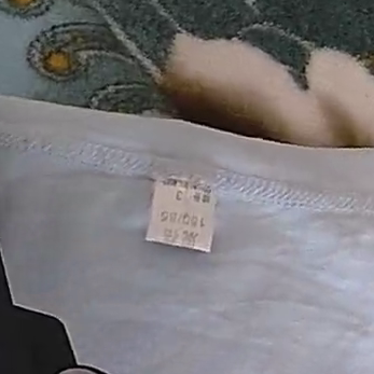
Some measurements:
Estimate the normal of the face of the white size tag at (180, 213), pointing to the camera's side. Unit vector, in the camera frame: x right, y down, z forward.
(0.08, -0.29, -0.95)
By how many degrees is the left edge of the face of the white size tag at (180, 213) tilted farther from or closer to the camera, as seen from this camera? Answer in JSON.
{"direction": "closer", "degrees": 5}
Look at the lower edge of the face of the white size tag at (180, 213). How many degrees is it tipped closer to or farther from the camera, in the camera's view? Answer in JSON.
{"direction": "closer", "degrees": 14}
